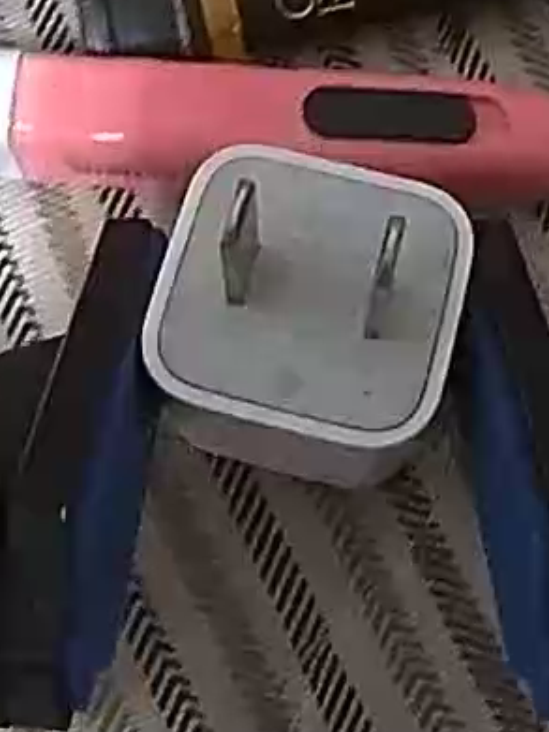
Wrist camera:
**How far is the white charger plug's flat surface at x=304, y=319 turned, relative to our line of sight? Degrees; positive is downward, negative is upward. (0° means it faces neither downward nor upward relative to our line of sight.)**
-14

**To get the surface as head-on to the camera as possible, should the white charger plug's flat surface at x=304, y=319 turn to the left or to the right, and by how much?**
0°

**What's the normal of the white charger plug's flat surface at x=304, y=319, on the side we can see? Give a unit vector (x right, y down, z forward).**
x=-0.02, y=-0.20, z=-0.98

